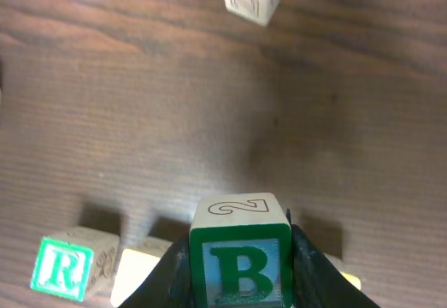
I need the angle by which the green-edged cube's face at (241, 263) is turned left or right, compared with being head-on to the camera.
5° right
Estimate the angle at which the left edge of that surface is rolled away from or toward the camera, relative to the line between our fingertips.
3° toward
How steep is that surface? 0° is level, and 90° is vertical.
9°
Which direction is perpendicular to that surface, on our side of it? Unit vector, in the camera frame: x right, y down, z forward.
x=0.01, y=0.02, z=-1.00
